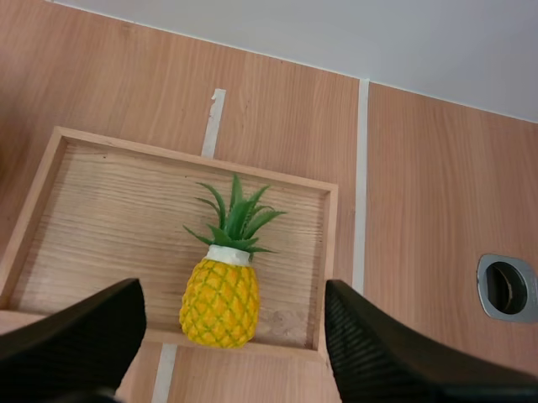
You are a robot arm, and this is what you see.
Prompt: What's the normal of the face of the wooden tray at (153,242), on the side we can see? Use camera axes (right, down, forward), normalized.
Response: [0.19, -0.29, -0.94]

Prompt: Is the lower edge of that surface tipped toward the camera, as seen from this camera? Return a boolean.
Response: True

